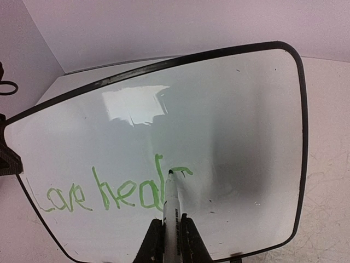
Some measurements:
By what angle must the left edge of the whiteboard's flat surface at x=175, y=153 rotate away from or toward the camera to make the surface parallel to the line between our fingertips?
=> Turn it 5° toward the camera.
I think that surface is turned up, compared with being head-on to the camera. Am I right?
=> No.
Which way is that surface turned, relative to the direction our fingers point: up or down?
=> Up.
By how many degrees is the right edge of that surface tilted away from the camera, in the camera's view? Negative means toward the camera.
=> -4
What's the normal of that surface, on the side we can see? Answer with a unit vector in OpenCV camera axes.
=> [-0.06, 0.28, -0.96]
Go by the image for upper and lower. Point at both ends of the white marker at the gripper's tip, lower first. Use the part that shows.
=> x=173, y=262 and x=170, y=170
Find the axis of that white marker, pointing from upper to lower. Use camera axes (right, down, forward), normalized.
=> [0.03, 0.12, -0.99]
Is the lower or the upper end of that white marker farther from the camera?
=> The upper end.
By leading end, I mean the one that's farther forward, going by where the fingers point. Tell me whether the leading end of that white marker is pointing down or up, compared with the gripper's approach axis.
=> Down.
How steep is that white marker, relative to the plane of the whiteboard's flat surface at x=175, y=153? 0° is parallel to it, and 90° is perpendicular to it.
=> 79°.
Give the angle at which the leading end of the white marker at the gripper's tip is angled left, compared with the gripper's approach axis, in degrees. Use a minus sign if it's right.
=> 0
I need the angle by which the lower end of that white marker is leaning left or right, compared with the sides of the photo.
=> 1° right.
